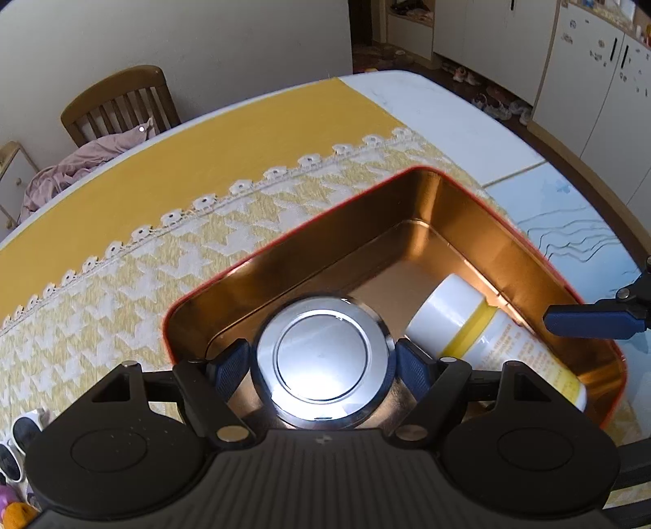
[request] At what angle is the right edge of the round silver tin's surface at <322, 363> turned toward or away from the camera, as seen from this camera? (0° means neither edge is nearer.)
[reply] Toward by 3°.
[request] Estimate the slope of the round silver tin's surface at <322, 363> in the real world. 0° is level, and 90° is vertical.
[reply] 8°.
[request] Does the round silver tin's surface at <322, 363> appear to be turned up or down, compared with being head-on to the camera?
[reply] Up.
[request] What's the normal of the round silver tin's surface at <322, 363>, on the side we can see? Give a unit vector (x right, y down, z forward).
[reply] x=-0.04, y=-0.64, z=-0.77
